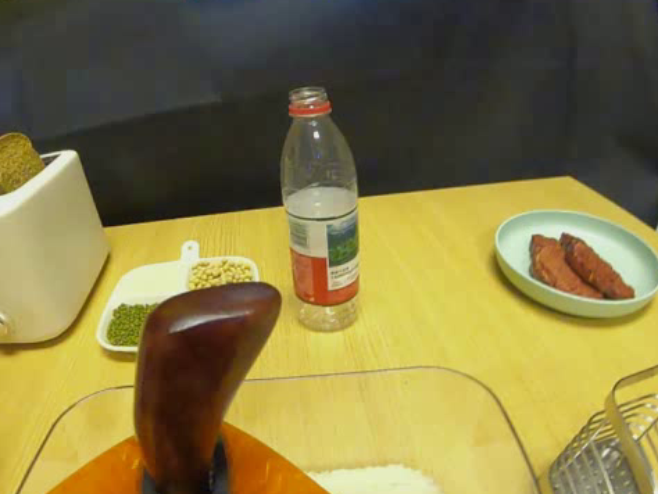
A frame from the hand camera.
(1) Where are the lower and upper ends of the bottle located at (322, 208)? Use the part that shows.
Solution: (328, 329) and (307, 87)
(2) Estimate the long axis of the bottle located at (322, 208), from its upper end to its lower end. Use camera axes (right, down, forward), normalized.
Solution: (0.05, 0.94, 0.34)
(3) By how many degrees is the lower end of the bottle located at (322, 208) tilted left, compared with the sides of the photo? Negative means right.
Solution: -5
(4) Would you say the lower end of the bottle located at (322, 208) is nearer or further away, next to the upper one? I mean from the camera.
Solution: Further away.
